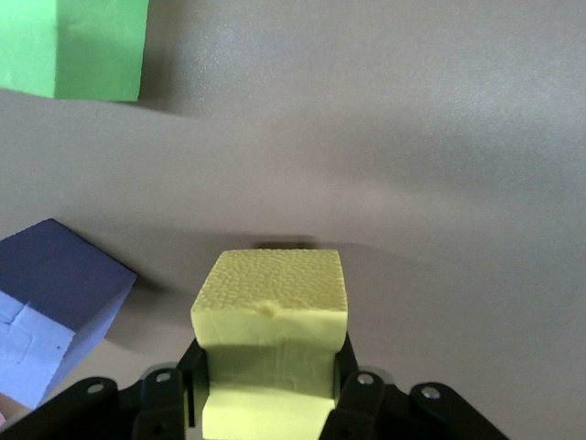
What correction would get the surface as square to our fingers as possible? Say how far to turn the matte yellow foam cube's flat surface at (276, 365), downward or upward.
Turn it up by 12 degrees

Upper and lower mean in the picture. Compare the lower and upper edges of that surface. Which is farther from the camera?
Lower

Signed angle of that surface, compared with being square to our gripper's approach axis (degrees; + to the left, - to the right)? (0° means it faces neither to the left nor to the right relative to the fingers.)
2

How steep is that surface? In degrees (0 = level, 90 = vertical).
3 degrees

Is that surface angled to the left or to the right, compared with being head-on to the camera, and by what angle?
Left by 6 degrees

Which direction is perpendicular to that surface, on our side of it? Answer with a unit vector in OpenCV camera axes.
(-0.04, 0.28, -0.96)

